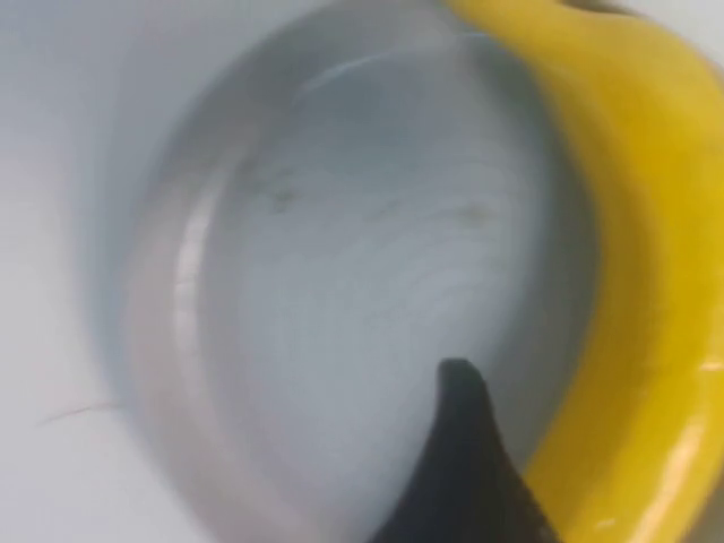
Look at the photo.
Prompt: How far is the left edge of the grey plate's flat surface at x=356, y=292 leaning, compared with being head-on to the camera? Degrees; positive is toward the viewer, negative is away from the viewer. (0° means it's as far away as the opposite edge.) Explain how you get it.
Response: Normal (right, down, forward): (-0.01, 0.18, -0.98)
Result: -1

